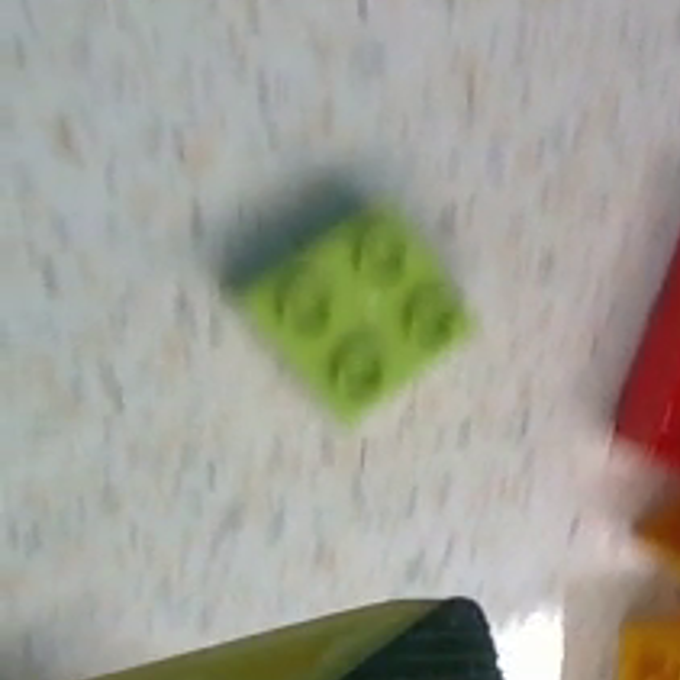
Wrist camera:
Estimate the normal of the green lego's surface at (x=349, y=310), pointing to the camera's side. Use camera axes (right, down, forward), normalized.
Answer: x=0.23, y=0.09, z=-0.97
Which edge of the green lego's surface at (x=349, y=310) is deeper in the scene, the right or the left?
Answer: the right edge
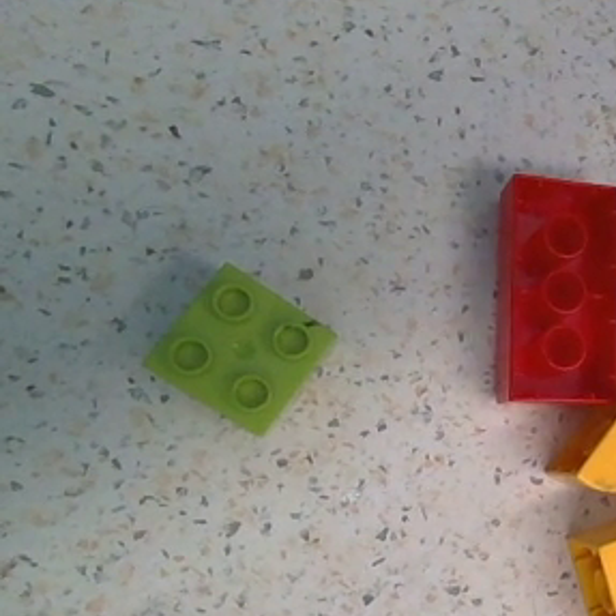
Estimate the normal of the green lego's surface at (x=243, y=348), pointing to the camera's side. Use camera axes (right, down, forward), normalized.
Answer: x=-0.03, y=-0.19, z=-0.98
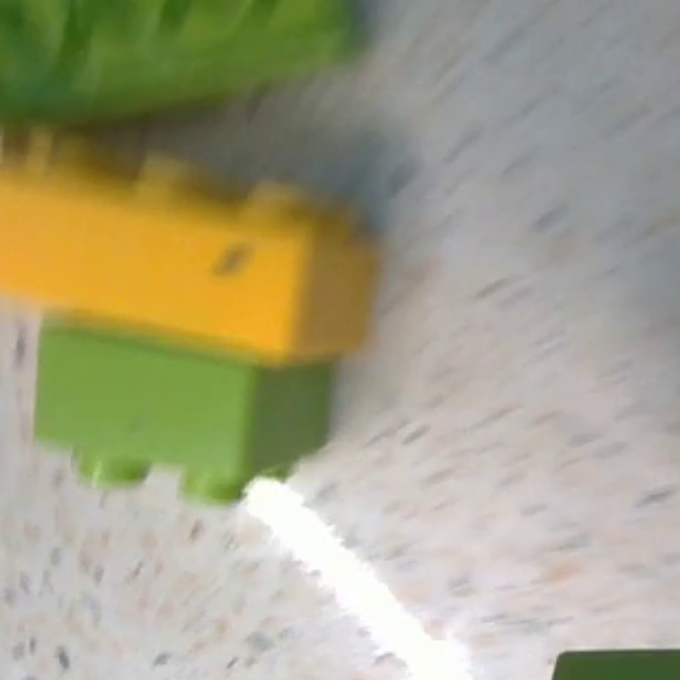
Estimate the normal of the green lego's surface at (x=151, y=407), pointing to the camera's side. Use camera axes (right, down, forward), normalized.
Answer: x=-0.38, y=0.06, z=-0.92
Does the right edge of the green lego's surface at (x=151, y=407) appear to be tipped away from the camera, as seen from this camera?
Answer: no
